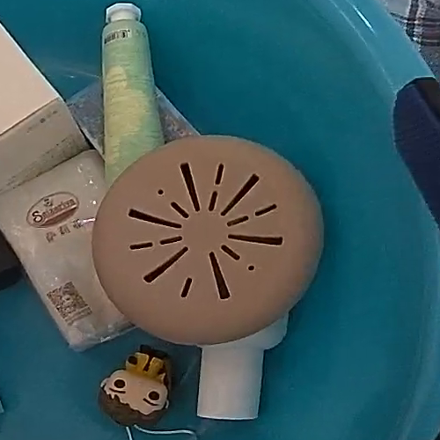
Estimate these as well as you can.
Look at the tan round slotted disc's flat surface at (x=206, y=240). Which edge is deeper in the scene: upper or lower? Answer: The upper edge
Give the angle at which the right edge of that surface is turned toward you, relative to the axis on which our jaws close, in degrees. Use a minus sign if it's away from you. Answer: 10
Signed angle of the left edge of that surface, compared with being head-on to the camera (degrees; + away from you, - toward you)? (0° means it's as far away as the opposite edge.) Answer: 8
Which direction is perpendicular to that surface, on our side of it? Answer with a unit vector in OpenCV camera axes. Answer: x=-0.11, y=-0.27, z=-0.96
